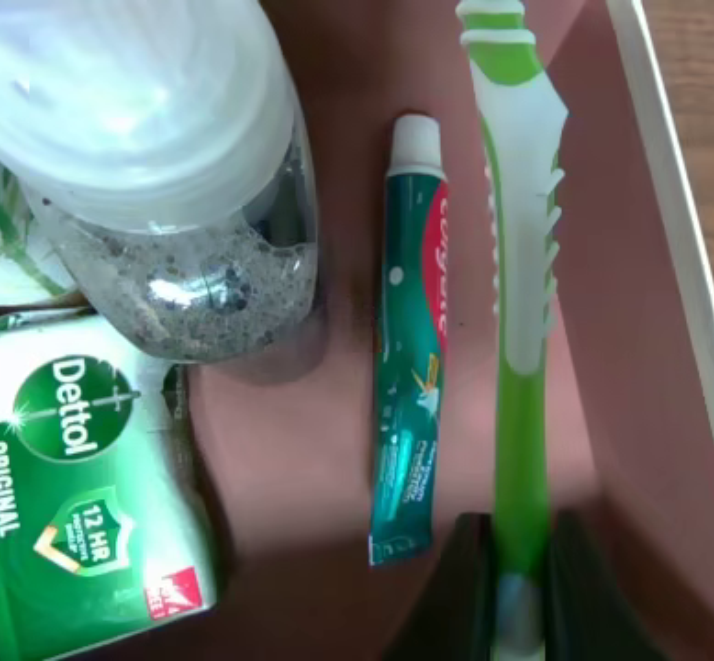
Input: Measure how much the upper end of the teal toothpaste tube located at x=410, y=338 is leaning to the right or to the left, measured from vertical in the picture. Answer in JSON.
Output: {"direction": "right", "degrees": 2}
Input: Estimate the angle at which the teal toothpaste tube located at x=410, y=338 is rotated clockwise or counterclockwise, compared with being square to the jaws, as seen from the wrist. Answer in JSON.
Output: {"direction": "CW", "degrees": 1}
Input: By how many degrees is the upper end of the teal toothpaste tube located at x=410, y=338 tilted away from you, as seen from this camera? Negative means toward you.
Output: 6
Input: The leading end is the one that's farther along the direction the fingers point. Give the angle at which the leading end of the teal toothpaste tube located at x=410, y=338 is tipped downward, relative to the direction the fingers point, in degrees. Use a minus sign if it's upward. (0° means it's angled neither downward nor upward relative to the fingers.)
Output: -58
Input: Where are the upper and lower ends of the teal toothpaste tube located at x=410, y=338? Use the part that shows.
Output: x=418, y=116 and x=403, y=564
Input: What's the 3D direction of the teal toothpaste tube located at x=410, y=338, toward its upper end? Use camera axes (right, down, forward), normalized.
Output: [0.04, -0.99, 0.10]
